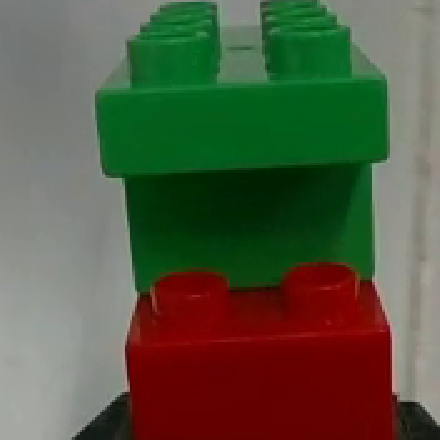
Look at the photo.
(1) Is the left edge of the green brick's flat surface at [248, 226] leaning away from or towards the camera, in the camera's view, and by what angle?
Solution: Away by 1°.
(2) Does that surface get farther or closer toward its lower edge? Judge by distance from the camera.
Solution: Farther.
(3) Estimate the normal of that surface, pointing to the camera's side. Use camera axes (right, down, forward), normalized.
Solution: x=-0.03, y=0.40, z=-0.91
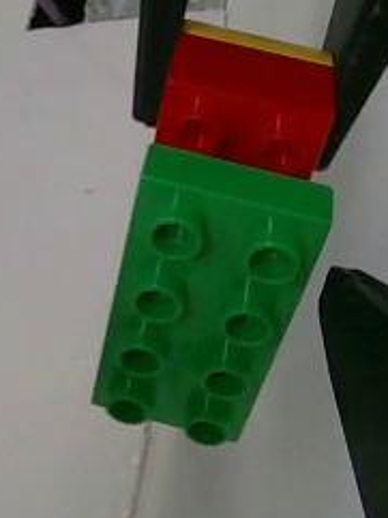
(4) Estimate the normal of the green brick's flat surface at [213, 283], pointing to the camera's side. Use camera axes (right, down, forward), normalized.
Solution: x=-0.17, y=0.56, z=-0.81
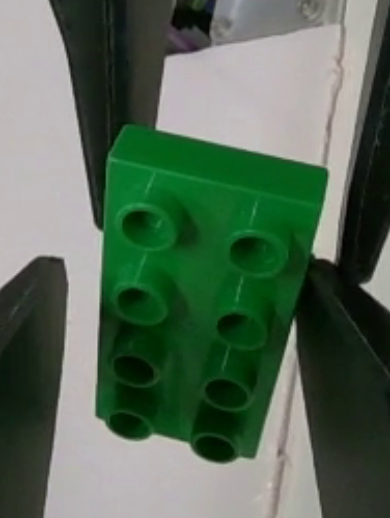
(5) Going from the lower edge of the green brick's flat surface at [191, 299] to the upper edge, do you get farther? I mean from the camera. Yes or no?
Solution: No.
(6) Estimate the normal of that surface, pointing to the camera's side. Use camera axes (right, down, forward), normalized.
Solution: x=-0.17, y=0.64, z=-0.75
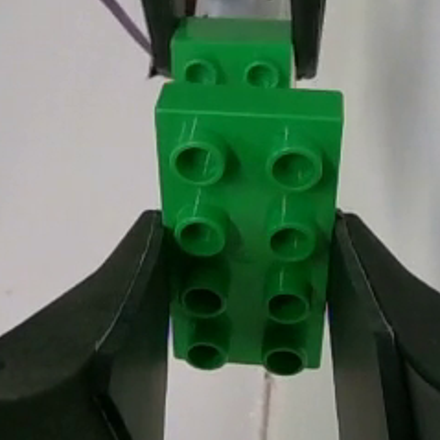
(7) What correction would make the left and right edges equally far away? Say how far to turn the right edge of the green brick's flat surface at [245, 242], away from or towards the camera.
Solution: Turn it away from the camera by 7°.
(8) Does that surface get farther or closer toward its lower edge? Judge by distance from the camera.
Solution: Farther.
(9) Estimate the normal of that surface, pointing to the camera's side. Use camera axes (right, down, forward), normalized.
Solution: x=-0.12, y=0.61, z=-0.78
